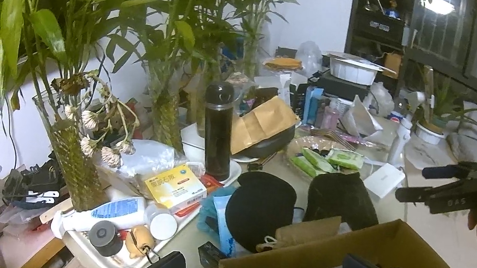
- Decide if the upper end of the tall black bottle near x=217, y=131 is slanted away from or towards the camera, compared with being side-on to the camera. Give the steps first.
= Ends: upper x=220, y=82; lower x=216, y=180
Axis, lower to upper (right, down, forward): [0.07, -0.91, -0.41]
Result: towards
